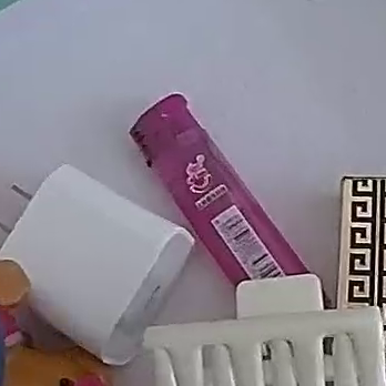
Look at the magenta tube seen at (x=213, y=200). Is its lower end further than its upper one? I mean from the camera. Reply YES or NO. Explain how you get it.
Ends: lower (x=277, y=292); upper (x=150, y=107)
Axis, upper to lower (right, down, forward): (0.52, 0.77, -0.37)
Result: NO
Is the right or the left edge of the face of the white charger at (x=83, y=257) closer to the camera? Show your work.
Normal (right, down, forward): (-0.21, -0.34, -0.92)
Result: right
